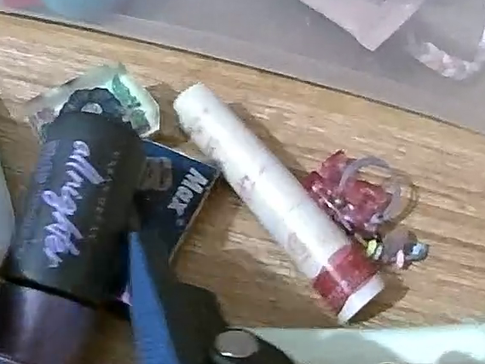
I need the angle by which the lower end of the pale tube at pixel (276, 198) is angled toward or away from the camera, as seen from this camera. 20° toward
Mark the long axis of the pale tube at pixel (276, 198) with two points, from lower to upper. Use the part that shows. (365, 306) and (181, 92)
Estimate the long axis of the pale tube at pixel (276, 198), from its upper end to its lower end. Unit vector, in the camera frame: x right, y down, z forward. [0.61, 0.70, -0.38]
